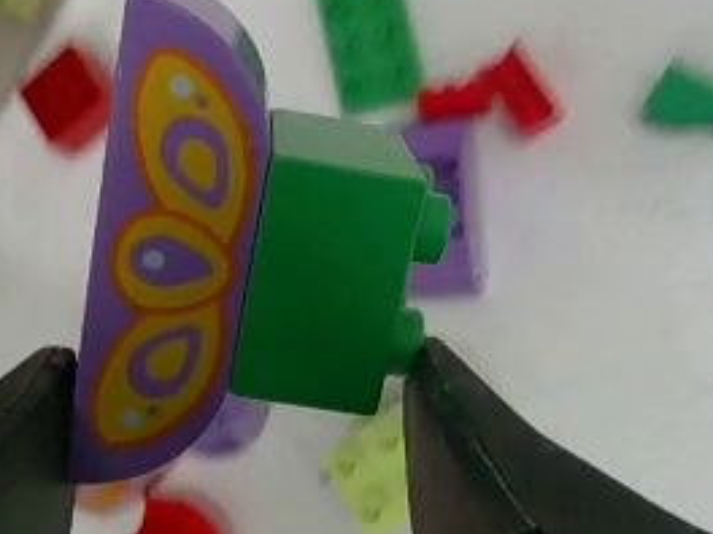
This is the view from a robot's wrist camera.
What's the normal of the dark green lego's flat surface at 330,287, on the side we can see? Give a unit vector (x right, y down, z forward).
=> x=0.11, y=0.34, z=-0.93
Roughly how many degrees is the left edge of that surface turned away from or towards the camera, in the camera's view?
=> 6° towards the camera
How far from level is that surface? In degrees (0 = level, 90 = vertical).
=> 36°
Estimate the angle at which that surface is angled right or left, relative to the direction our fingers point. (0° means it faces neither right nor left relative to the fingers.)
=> 3° right
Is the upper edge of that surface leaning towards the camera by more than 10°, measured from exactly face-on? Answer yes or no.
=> Yes
